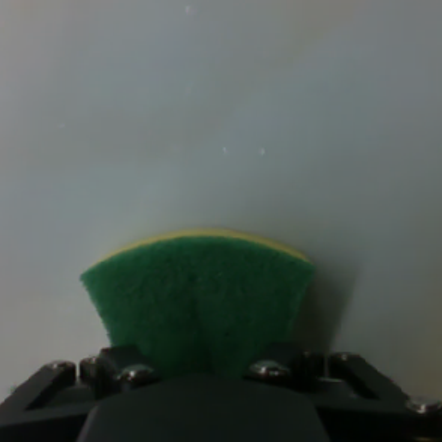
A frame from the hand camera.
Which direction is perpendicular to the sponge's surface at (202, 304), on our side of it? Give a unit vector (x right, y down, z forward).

[0.09, -0.49, -0.87]

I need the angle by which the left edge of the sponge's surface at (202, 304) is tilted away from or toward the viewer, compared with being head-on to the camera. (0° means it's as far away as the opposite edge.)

toward the viewer by 4°

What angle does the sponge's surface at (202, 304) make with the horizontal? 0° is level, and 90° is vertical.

36°

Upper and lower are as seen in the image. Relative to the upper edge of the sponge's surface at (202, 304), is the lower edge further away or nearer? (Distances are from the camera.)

nearer

